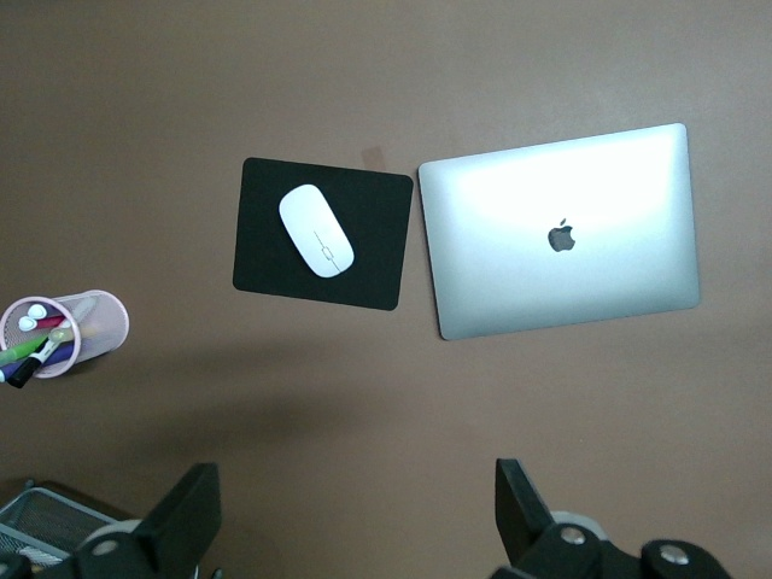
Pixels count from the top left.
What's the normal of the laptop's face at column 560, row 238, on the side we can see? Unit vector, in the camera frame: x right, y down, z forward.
x=-0.07, y=0.10, z=-0.99

